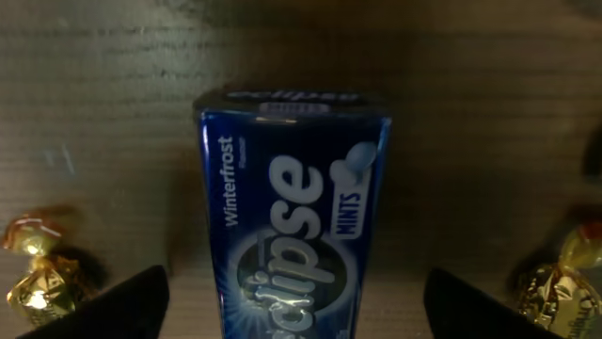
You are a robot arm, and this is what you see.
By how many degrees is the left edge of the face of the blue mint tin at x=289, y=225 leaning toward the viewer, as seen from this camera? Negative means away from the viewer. -3
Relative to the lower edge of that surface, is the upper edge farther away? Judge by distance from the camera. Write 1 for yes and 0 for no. 0
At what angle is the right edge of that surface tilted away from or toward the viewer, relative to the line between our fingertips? 0 degrees
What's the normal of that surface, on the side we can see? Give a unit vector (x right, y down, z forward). (-0.01, 0.42, -0.91)
